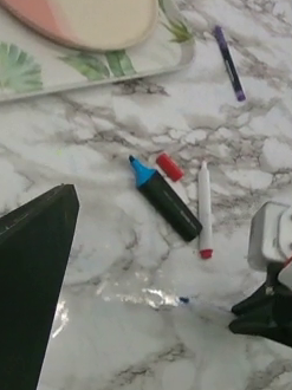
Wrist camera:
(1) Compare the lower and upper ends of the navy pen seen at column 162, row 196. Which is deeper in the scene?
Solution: lower
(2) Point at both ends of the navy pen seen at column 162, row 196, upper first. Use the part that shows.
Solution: column 128, row 157 and column 196, row 236
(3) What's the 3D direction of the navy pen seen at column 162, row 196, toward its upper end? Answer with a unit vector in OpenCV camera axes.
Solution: x=-0.65, y=-0.75, z=-0.13
